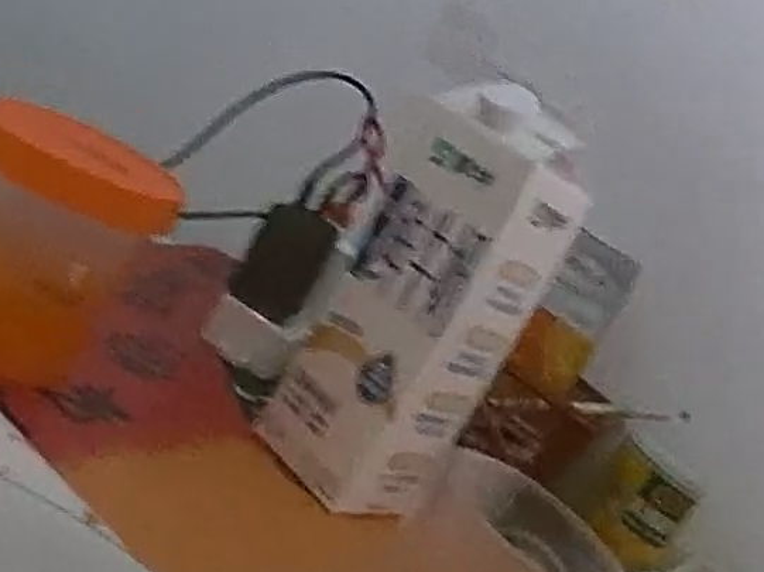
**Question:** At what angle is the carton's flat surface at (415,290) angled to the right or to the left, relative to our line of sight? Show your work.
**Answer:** Normal (right, down, forward): (-0.54, -0.15, -0.83)
Result: To the left by 31 degrees

